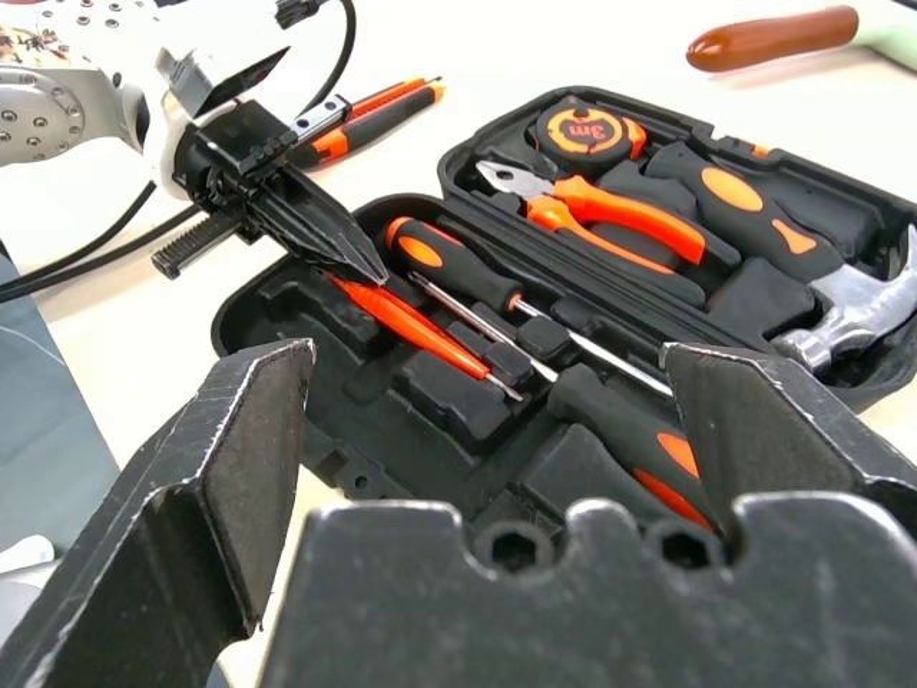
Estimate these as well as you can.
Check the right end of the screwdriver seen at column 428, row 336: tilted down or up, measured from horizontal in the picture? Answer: Down
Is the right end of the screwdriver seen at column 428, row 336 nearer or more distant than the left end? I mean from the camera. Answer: Nearer
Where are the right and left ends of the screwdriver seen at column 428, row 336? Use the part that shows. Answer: column 523, row 399 and column 331, row 273
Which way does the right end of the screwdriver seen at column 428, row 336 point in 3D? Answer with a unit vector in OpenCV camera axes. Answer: x=0.77, y=0.50, z=-0.39
